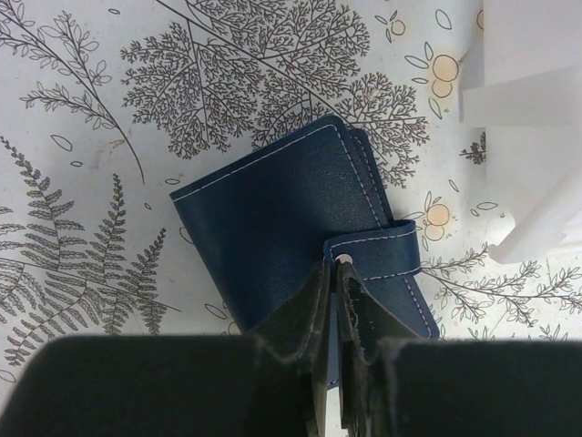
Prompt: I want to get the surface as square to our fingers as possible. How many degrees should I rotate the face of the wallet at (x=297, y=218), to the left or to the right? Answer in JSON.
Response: {"turn": "left", "degrees": 2}

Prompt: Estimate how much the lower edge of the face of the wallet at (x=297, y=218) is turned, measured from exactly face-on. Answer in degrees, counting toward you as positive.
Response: -14

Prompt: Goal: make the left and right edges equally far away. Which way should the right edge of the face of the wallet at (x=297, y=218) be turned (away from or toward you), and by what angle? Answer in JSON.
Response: {"turn": "away", "degrees": 4}

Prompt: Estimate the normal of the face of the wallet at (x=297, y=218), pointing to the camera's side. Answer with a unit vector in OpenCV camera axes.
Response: (-0.08, 0.24, -0.97)

